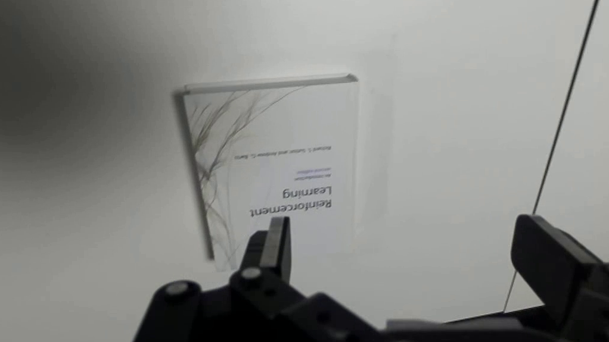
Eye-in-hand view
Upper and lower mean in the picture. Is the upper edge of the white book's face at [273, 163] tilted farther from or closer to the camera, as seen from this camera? Closer
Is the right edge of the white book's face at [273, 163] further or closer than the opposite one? Further
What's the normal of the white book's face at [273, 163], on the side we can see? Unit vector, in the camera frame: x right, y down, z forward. (0.20, 0.47, -0.86)
